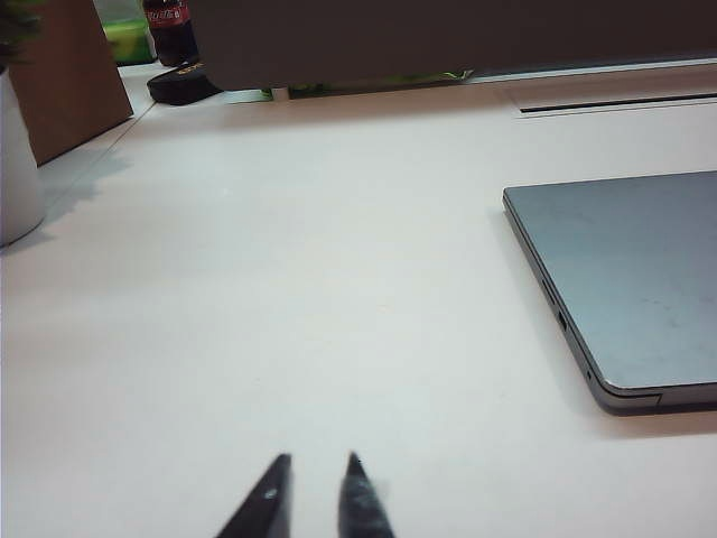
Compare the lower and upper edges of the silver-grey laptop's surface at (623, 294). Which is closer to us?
The lower edge.
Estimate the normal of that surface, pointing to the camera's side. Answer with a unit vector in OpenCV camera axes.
x=-0.10, y=-0.81, z=-0.57
